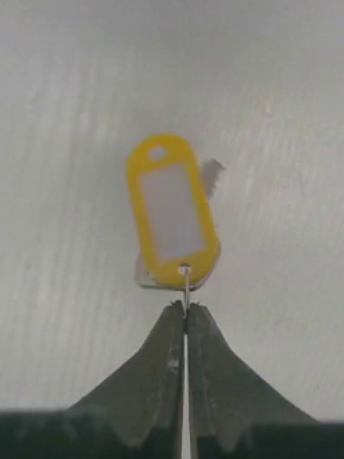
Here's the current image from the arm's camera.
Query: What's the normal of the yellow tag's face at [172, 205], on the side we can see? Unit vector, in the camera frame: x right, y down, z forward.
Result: [-0.01, -0.38, -0.93]
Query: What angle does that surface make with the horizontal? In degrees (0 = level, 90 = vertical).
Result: 35°.
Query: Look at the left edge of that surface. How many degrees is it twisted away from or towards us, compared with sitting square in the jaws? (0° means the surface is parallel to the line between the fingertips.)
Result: Towards by 2°.
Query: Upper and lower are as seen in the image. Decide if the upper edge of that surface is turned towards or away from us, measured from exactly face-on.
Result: Away.
